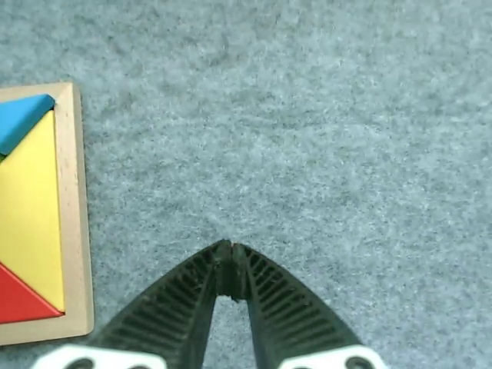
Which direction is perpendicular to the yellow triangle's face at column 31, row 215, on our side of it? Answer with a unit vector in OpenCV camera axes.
[0.05, -0.12, -0.99]
